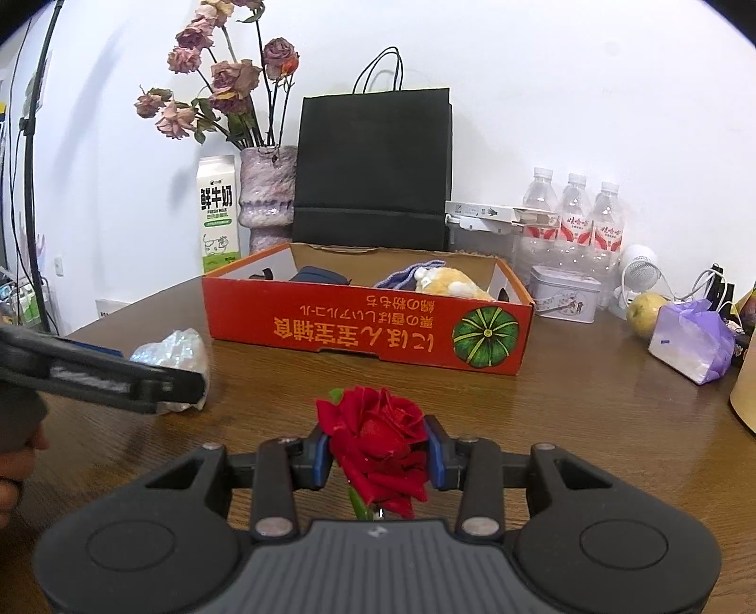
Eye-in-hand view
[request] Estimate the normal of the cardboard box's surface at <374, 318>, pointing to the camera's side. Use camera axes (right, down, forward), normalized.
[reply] x=-0.19, y=0.36, z=-0.91
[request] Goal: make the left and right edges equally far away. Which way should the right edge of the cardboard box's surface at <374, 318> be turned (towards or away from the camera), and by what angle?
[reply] turn it 13° away from the camera
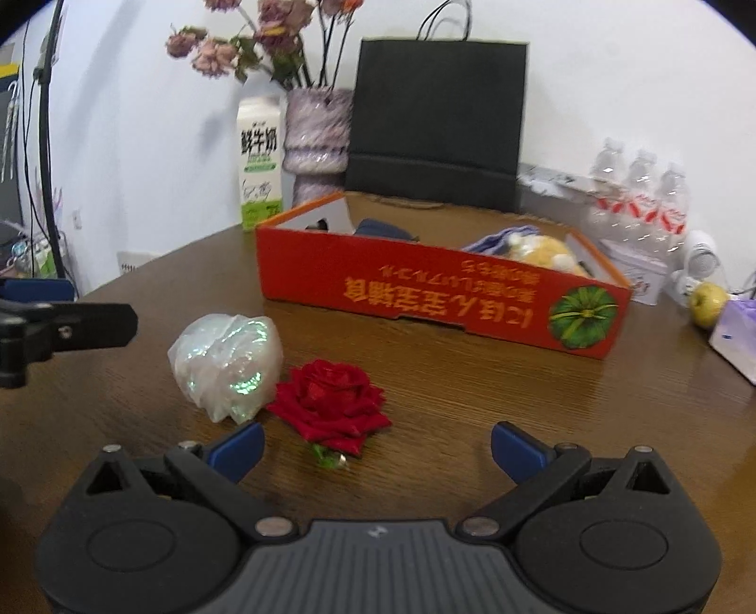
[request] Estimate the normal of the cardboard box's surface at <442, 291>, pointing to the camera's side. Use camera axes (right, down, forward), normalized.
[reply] x=-0.26, y=0.47, z=-0.85
